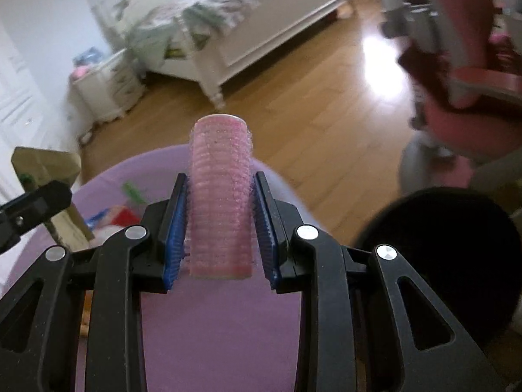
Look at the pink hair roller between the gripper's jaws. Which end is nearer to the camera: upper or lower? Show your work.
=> Ends: lower <219, 279>; upper <222, 114>
Axis, upper to lower (right, down, forward): x=0.03, y=0.98, z=-0.17
Result: Lower.
